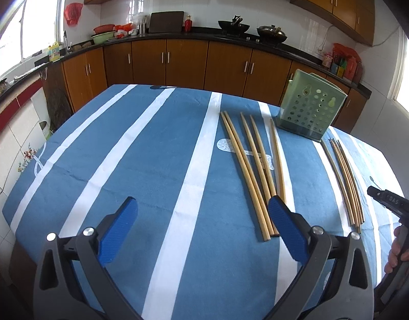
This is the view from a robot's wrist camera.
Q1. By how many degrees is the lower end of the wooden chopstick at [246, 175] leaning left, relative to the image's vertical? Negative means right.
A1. -20

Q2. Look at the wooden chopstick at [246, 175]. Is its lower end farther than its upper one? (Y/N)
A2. N

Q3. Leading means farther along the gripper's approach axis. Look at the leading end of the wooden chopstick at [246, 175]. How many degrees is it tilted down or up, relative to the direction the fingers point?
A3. up by 30 degrees

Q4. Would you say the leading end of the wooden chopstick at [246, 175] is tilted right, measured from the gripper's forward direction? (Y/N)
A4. N

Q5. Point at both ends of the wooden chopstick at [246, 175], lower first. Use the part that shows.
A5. [267, 240] and [221, 112]

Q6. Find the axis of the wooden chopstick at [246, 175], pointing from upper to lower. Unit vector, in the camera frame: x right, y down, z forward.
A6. [0.13, 0.73, -0.67]

